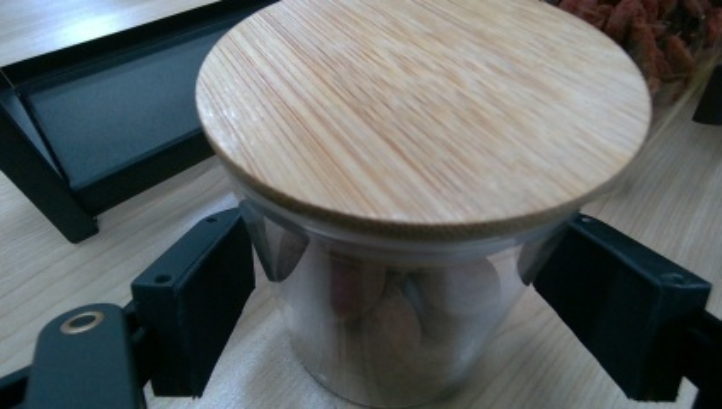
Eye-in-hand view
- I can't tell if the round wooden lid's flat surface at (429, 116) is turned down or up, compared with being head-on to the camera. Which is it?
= up
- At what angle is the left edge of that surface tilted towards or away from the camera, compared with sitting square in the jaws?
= 0 deg
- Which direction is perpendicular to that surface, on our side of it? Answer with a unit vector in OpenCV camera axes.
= x=0.00, y=-0.61, z=-0.79
